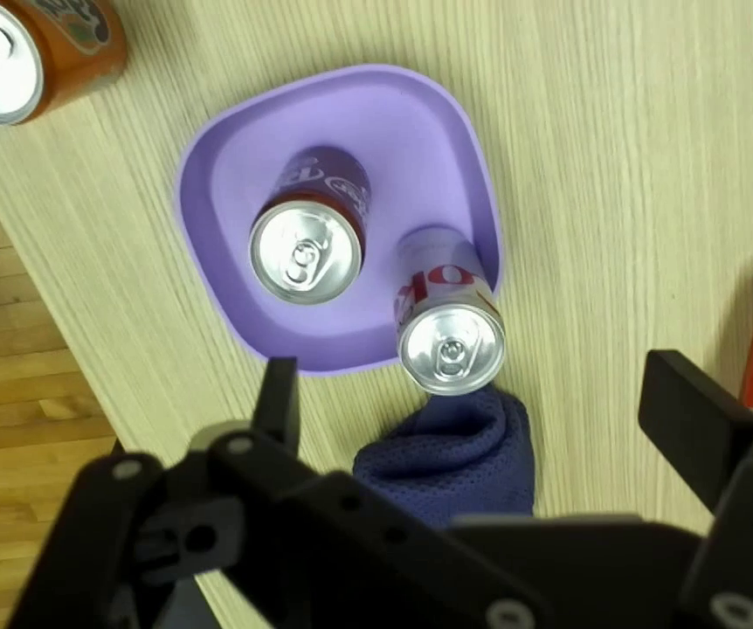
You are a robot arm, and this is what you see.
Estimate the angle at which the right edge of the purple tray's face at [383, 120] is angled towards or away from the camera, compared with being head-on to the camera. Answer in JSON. {"direction": "towards", "degrees": 2}
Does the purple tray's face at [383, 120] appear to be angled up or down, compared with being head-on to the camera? down
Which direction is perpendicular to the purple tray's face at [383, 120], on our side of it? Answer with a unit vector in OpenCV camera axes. x=-0.04, y=0.45, z=-0.89
